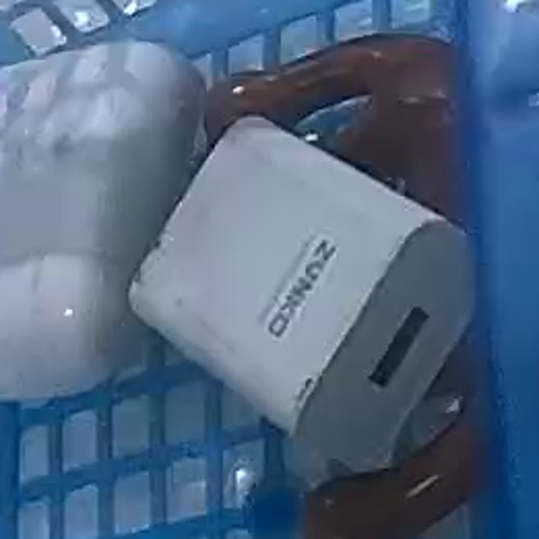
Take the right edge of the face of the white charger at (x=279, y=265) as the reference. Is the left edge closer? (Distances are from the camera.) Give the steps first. Normal (right, down, forward): [-0.54, -0.41, -0.73]
Result: no
